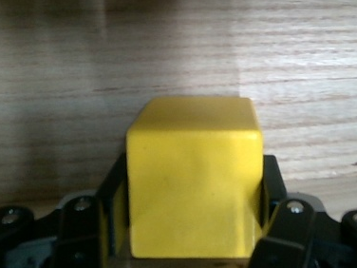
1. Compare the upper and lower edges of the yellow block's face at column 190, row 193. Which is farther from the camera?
lower
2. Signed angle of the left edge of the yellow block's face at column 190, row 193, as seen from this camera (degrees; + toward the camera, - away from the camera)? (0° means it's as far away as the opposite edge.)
-5
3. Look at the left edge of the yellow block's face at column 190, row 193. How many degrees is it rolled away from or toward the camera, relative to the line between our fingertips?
0°
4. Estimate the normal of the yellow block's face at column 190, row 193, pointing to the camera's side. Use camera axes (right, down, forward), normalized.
x=-0.12, y=0.27, z=-0.96
